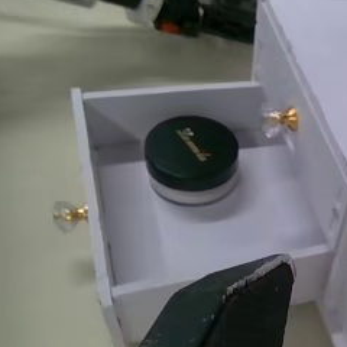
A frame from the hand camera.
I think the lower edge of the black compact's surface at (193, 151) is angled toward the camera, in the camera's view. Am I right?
Yes
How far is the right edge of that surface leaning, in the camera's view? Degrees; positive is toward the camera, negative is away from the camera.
-2
